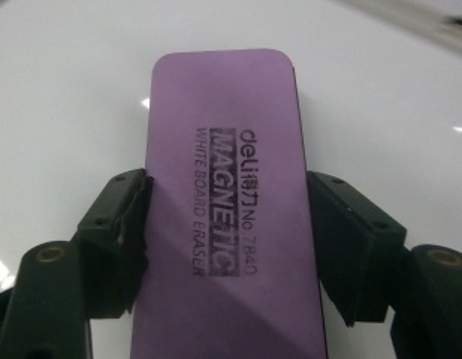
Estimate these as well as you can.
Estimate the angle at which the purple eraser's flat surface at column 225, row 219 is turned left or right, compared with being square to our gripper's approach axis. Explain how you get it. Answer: Normal (right, down, forward): (0.03, -0.31, -0.95)
Fingers: (-0.12, -0.31, 0.94)
Result: Left by 6 degrees.
